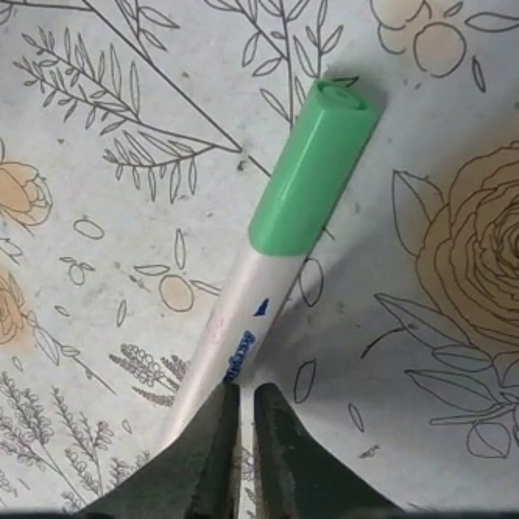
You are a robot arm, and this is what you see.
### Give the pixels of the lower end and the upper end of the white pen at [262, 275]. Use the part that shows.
[169, 452] and [357, 93]

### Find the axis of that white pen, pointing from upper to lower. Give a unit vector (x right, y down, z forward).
x=-0.39, y=0.76, z=0.52

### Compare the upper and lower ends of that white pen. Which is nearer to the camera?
Upper.

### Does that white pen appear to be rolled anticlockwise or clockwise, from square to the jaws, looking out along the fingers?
Clockwise.

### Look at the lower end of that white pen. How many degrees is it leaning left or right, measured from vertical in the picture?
Left by 28 degrees.

